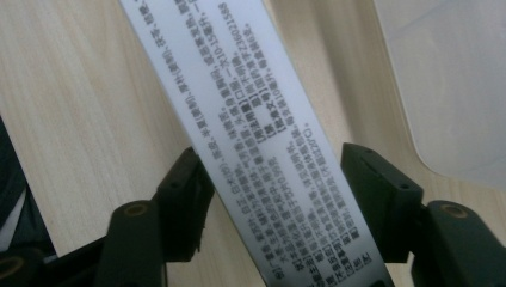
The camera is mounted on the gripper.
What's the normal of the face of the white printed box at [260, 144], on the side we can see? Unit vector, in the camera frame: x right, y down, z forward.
(0.10, 0.05, -0.99)
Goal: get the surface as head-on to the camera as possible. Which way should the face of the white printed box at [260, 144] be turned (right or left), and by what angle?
Turn it 7° left
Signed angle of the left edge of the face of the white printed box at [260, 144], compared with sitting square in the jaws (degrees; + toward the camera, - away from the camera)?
5
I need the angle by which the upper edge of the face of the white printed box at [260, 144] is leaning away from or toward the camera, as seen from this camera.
3° toward
